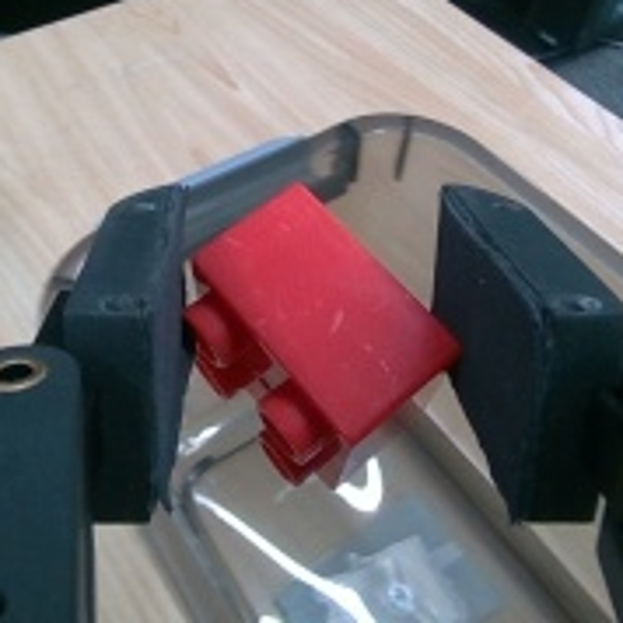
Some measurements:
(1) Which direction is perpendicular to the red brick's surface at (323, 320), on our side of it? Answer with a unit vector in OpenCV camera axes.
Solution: x=0.12, y=-0.48, z=-0.87
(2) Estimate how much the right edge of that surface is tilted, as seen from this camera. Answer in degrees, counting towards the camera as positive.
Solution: -9
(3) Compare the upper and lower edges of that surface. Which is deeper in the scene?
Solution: the upper edge
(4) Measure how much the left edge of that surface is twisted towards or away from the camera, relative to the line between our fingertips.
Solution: towards the camera by 3°
